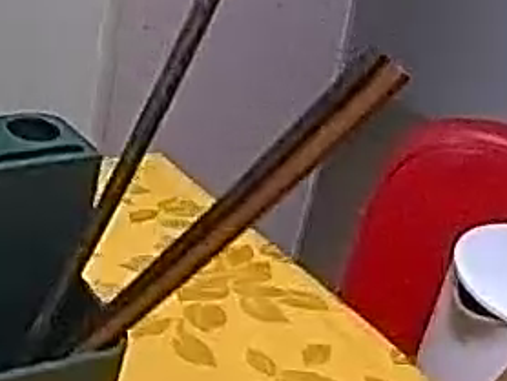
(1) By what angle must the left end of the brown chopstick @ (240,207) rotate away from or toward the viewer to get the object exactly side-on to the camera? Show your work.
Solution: Ends: left (78,351); right (395,58)
Axis, right to left (right, down, forward): (-0.73, 0.66, 0.16)
Result: turn it 10 degrees toward the viewer
